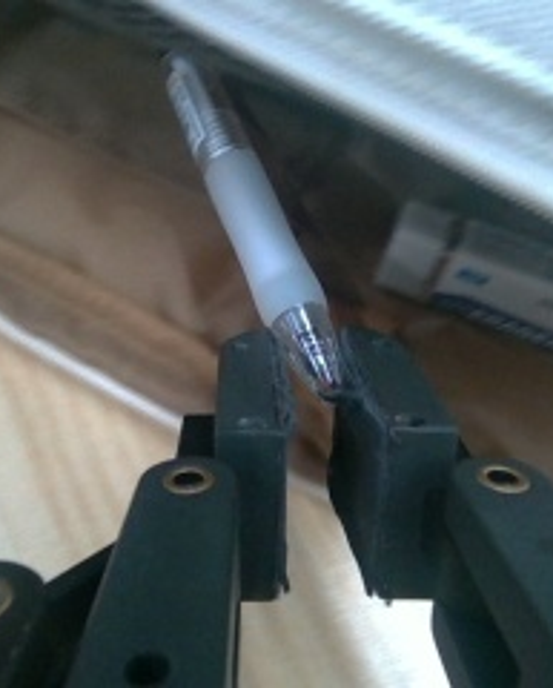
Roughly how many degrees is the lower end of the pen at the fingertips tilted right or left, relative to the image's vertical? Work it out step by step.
Ends: lower (333, 394); upper (176, 54)
Result: 25° right

